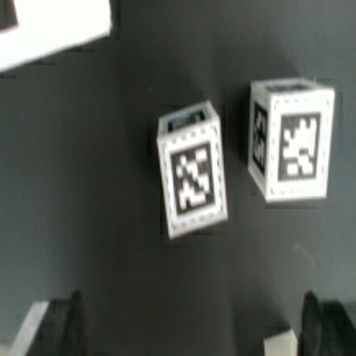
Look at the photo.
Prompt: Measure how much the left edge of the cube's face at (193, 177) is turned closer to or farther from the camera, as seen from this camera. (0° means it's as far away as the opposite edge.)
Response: 6° closer.

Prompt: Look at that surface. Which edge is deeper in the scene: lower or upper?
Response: Lower.

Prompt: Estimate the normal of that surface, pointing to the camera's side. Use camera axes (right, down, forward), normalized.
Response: x=0.04, y=0.29, z=-0.96

